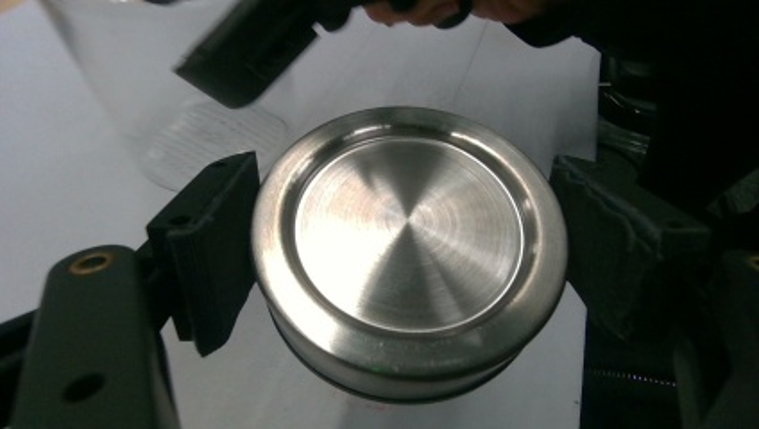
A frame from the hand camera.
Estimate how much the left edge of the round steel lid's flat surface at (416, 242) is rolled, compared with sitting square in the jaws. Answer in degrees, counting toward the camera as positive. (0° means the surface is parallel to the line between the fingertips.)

0

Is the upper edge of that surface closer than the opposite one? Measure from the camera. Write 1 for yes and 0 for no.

0

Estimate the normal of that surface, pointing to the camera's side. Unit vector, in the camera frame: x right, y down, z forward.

(0.01, -0.52, -0.85)

